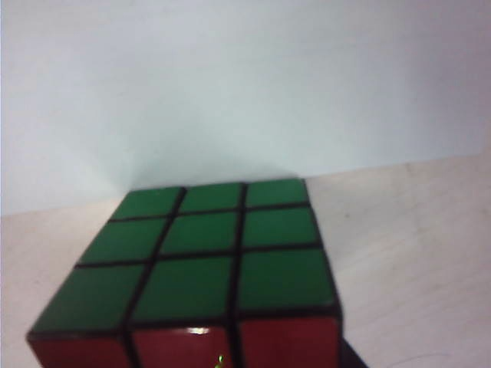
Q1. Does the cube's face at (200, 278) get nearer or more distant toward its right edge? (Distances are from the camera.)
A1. Nearer.

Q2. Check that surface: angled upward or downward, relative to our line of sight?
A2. Up.

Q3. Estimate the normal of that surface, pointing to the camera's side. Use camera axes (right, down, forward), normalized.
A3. x=-0.14, y=-0.88, z=-0.46

